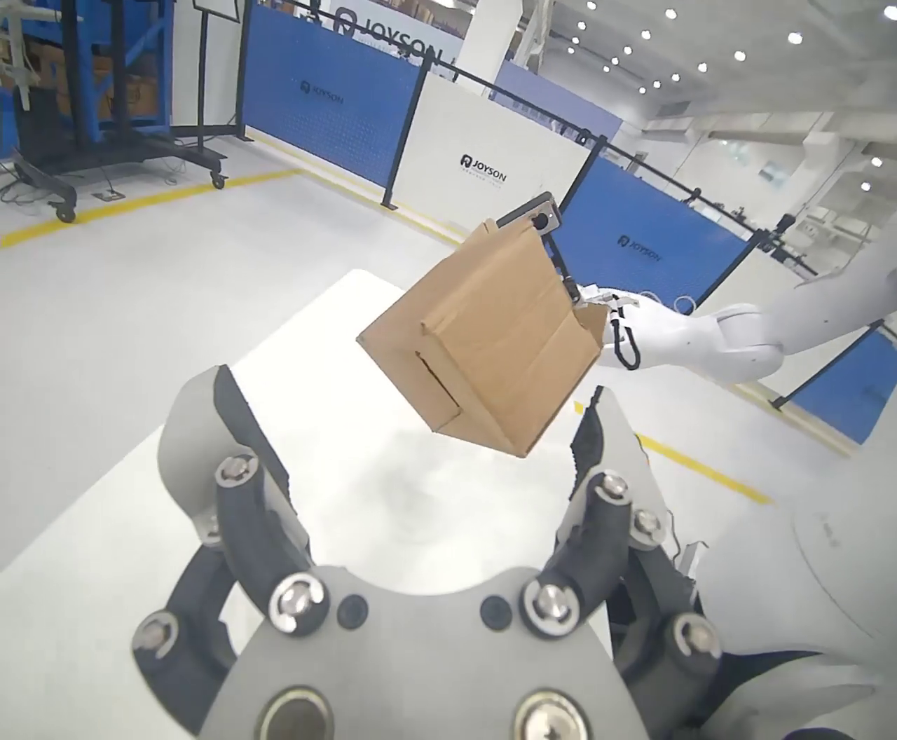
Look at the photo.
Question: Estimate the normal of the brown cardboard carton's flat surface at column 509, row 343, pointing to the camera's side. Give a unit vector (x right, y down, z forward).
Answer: (0.57, -0.02, -0.82)

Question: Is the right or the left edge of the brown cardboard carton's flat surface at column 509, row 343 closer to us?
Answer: left

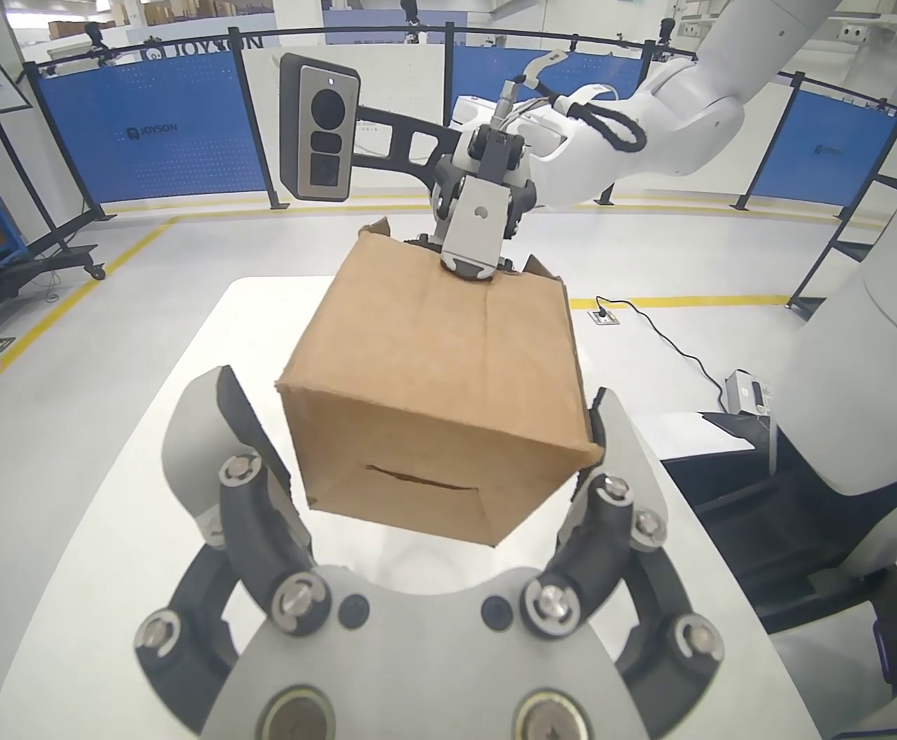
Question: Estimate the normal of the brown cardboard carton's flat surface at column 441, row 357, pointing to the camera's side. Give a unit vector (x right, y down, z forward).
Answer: (0.19, -0.58, -0.79)

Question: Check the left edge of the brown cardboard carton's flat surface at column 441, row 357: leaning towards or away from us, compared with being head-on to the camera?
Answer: towards

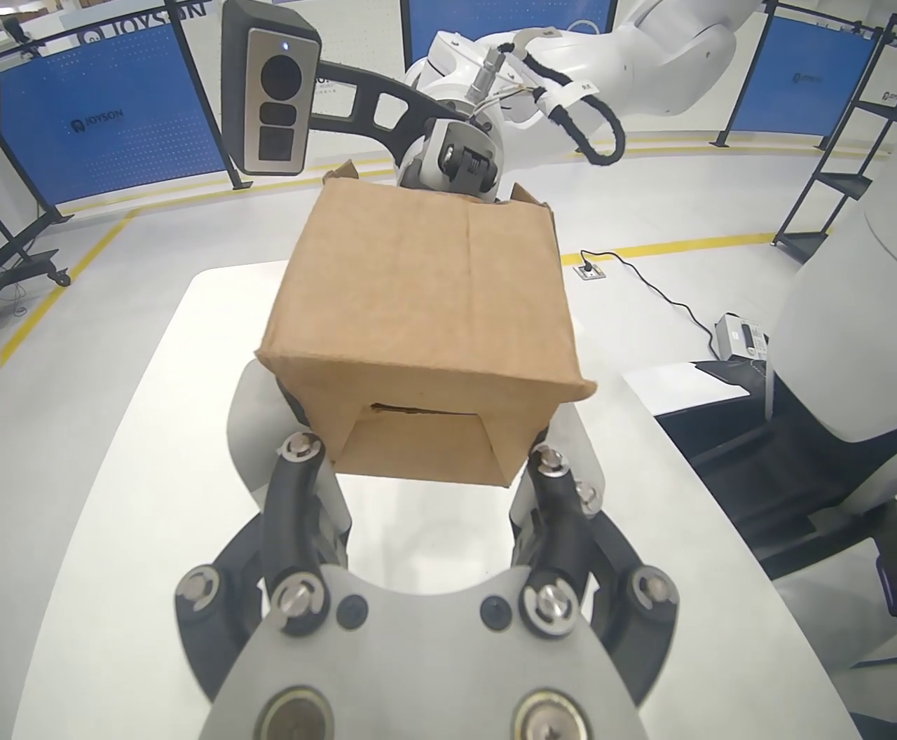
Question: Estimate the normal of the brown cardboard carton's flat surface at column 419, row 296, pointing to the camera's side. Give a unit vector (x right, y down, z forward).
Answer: (0.15, -0.50, -0.85)

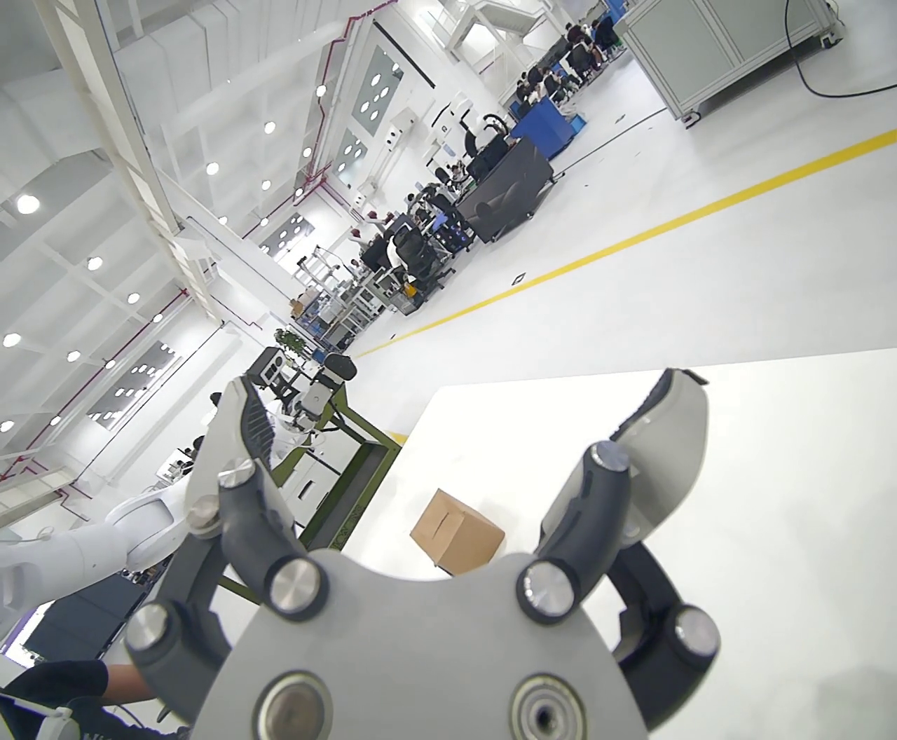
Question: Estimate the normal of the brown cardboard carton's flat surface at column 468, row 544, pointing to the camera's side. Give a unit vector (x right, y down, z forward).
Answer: (0.34, -0.01, -0.94)

